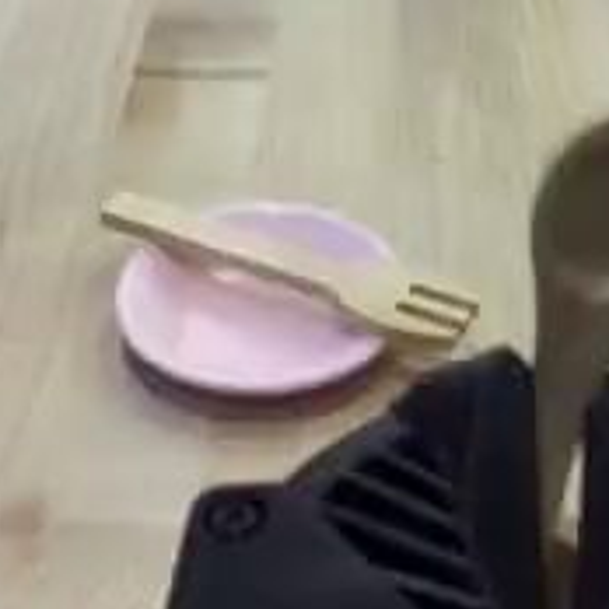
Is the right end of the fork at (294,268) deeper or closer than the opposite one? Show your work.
Ends: right (473,326); left (103,206)
Axis, left to right (right, down, forward): [0.88, 0.30, -0.36]
Result: Closer.
